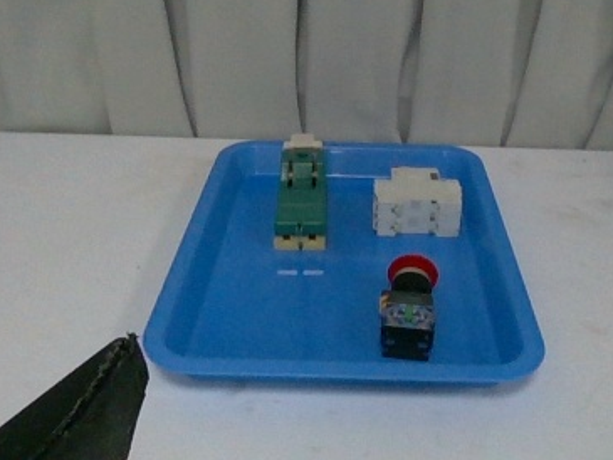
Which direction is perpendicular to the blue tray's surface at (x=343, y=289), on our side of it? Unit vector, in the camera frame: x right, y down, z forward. [-0.02, -0.83, -0.55]
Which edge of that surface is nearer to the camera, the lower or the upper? lower
